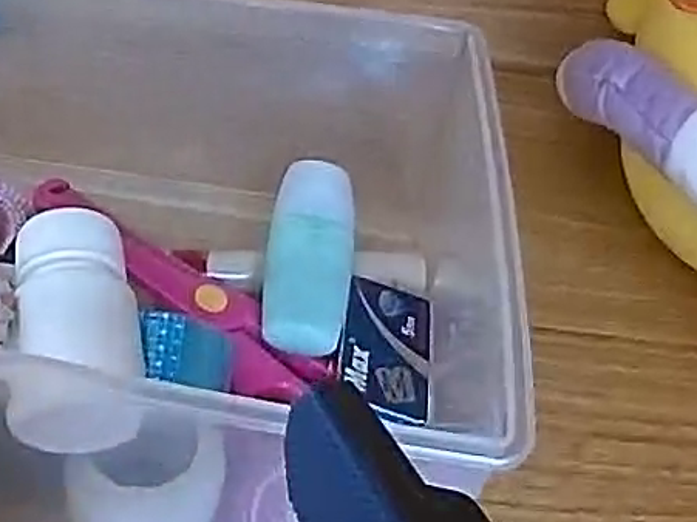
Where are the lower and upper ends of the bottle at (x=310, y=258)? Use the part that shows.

(x=303, y=356) and (x=315, y=159)

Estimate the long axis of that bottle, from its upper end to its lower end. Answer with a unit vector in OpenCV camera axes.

(-0.01, 0.72, -0.69)

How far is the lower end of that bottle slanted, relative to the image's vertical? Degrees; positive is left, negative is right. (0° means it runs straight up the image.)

3

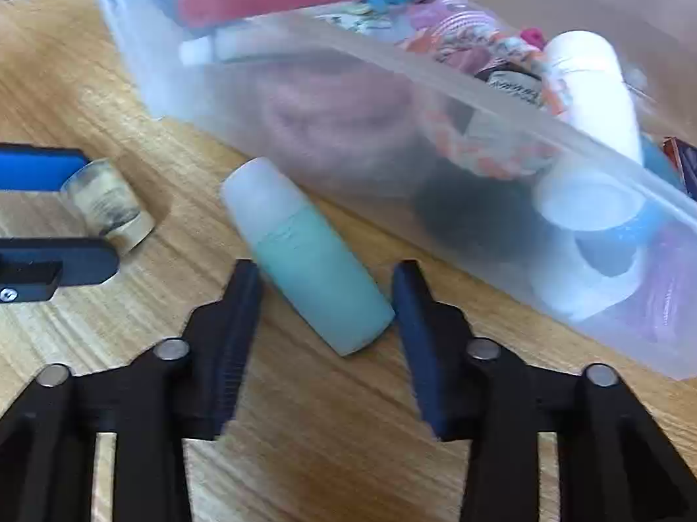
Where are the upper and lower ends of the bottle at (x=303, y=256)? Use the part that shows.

(x=239, y=168) and (x=371, y=342)

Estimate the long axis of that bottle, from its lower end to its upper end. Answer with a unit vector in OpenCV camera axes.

(-0.61, -0.78, 0.12)

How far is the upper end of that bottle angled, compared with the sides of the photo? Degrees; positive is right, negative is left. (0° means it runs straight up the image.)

-37

